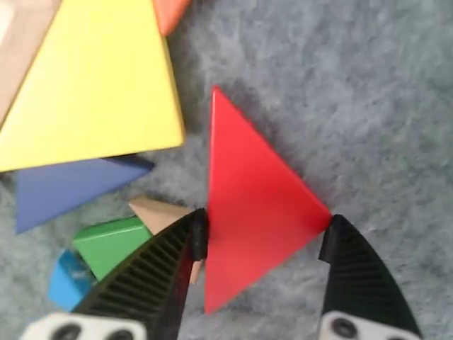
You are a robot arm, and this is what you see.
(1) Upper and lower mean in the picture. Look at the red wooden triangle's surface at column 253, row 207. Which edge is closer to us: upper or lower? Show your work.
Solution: Normal (right, down, forward): x=0.01, y=0.48, z=-0.88
Result: Upper.
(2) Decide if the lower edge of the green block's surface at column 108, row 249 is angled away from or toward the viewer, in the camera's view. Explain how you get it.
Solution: Normal (right, down, forward): x=-0.04, y=0.49, z=-0.87
Result: Away.
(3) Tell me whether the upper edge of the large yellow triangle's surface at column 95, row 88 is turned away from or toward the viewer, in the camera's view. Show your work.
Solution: Normal (right, down, forward): x=-0.06, y=0.44, z=-0.90
Result: Toward.
